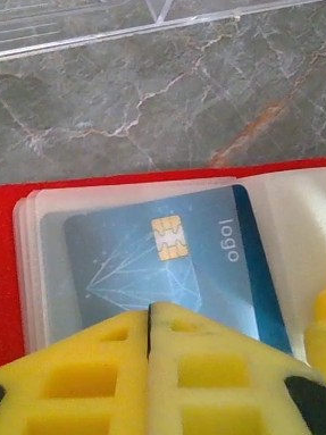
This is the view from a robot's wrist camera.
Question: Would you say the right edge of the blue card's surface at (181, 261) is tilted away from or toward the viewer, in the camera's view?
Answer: Away.

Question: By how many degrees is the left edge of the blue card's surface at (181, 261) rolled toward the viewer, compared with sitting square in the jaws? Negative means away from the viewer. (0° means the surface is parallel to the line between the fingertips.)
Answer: 20

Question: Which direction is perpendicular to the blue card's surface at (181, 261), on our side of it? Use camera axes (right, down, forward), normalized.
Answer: x=0.34, y=-0.15, z=-0.93

